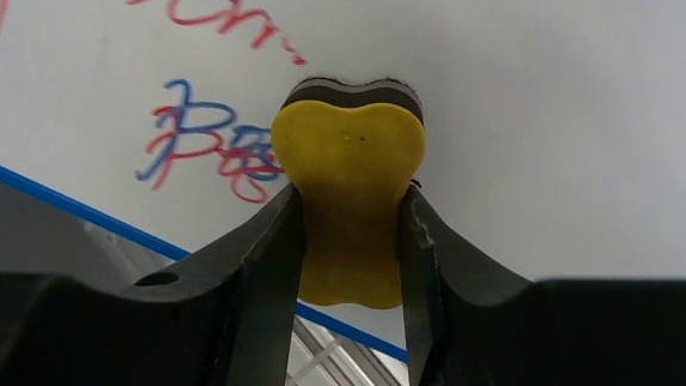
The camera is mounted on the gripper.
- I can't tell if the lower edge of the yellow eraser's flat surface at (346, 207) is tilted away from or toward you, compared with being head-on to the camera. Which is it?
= Away
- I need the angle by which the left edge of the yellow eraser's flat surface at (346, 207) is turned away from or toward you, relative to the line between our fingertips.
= 2 deg away
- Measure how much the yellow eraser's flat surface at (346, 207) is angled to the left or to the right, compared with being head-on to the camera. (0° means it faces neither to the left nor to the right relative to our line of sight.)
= 6 deg left
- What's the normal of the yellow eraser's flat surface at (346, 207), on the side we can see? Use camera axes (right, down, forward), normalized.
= x=-0.09, y=0.59, z=-0.80
